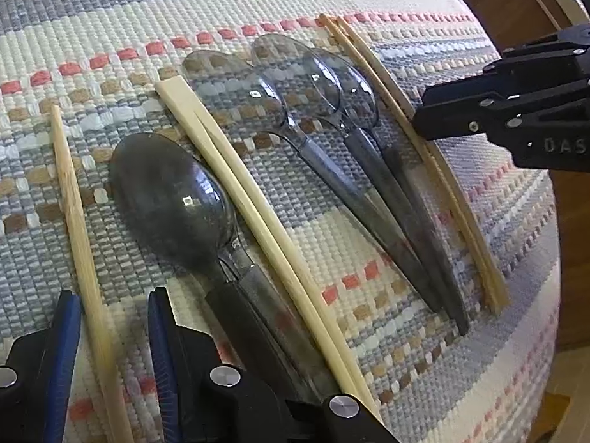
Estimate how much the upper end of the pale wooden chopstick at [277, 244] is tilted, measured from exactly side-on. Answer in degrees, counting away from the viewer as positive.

-6

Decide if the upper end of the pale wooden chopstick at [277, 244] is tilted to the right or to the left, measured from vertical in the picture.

to the left

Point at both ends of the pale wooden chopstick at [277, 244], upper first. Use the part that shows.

[164, 78] and [369, 420]

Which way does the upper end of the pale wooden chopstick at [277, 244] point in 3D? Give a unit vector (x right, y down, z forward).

[-0.54, -0.84, -0.05]

